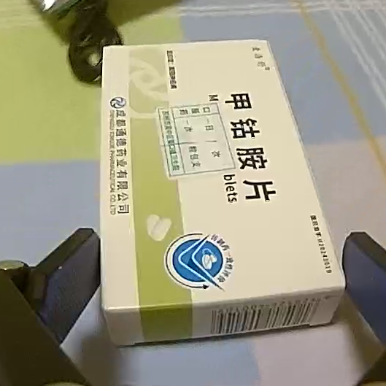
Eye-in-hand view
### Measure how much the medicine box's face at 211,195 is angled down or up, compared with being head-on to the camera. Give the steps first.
Normal (right, down, forward): x=0.02, y=-0.57, z=-0.82
Result: up by 34°

